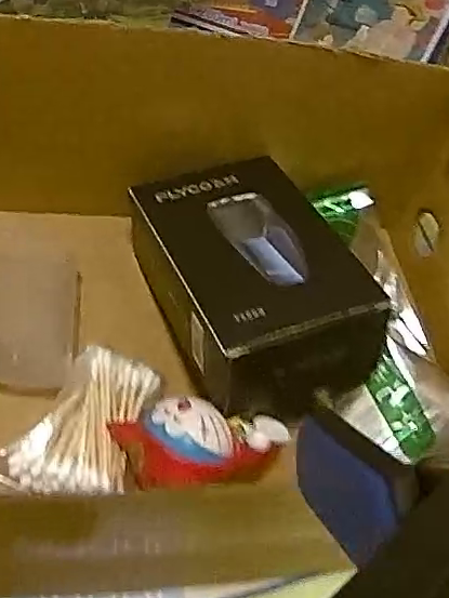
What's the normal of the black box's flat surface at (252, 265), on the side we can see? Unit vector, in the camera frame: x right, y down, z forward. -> [0.03, -0.73, -0.68]
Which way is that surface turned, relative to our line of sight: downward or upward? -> Upward.
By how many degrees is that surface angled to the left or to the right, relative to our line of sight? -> To the right by 4°.
